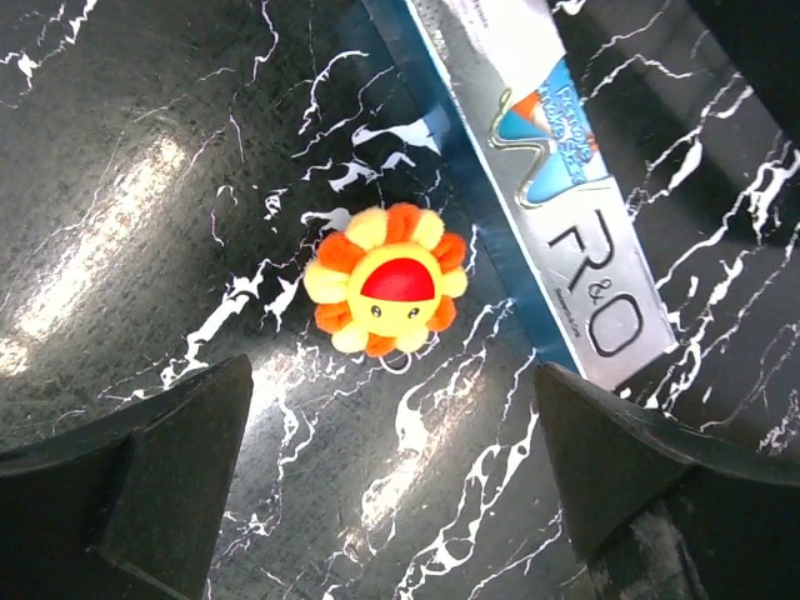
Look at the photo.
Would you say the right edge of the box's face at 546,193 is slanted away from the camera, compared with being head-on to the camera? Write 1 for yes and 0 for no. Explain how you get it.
Normal (right, down, forward): x=0.27, y=0.22, z=-0.94
Result: 1

